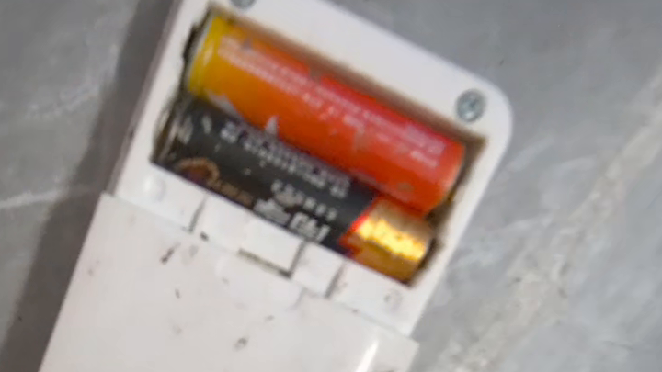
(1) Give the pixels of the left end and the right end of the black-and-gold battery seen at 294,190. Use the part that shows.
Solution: 166,124 and 424,257
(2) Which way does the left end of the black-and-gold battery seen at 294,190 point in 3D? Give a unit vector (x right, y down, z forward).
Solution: (-0.88, -0.45, -0.16)
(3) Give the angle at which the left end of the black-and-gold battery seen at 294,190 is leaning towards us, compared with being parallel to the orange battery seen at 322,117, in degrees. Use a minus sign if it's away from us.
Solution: 2
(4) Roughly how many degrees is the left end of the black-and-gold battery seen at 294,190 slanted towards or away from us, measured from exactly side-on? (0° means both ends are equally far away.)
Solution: towards us by 7 deg
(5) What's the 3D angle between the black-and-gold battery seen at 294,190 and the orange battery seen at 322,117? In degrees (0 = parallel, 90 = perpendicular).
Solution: 2 deg
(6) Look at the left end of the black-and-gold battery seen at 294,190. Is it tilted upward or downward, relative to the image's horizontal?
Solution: upward
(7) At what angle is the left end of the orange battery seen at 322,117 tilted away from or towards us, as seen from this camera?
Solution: towards us by 4 deg
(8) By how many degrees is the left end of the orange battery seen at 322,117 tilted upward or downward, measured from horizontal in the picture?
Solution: upward by 29 deg
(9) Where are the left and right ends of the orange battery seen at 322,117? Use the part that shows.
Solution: 193,46 and 452,189
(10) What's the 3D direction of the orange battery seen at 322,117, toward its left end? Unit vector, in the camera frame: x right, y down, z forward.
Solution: (-0.87, -0.47, -0.12)
